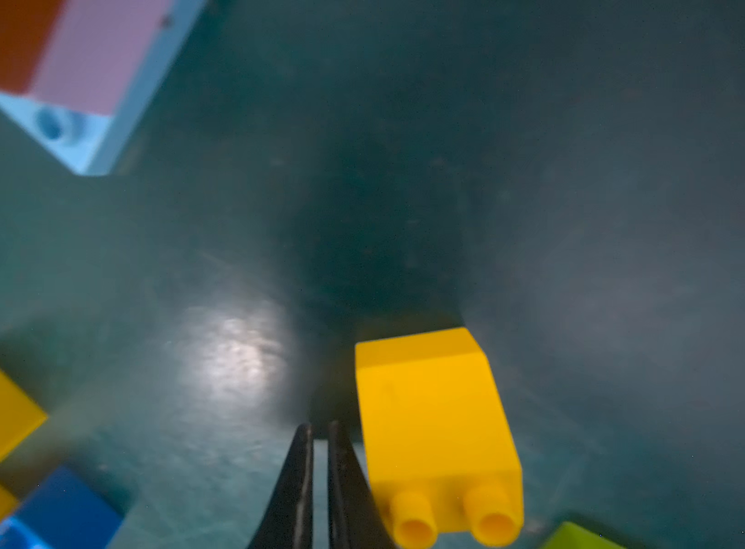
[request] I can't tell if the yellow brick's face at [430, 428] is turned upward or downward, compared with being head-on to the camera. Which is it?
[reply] Upward
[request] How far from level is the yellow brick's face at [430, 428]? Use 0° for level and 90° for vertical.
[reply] 51°
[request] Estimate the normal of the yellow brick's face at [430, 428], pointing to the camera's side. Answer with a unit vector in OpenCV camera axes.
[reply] (-0.04, -0.56, -0.83)
